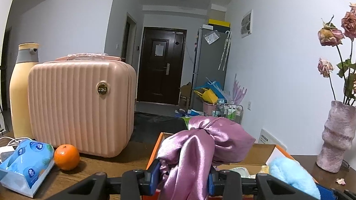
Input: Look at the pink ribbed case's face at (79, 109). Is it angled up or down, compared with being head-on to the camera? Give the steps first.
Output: Normal (right, down, forward): [0.03, 0.17, -0.98]
Result: Down.
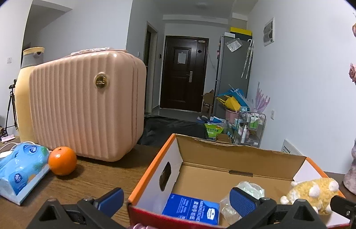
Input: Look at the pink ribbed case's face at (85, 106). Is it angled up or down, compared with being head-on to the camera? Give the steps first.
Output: Normal (right, down, forward): [-0.11, 0.21, -0.97]
Result: Down.
